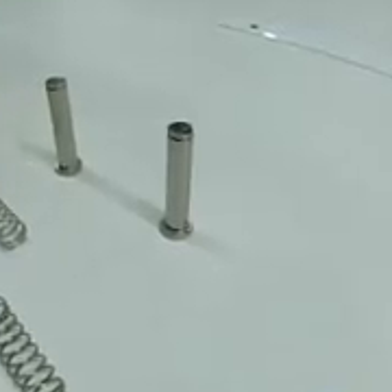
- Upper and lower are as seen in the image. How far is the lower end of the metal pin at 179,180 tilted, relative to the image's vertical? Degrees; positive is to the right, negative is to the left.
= -3
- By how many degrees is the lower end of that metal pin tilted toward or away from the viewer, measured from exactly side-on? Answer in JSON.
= {"direction": "away", "degrees": 38}
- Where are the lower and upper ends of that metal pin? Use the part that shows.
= 175,238 and 180,122
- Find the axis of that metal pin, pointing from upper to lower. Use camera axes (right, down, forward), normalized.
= [-0.07, 0.77, 0.63]
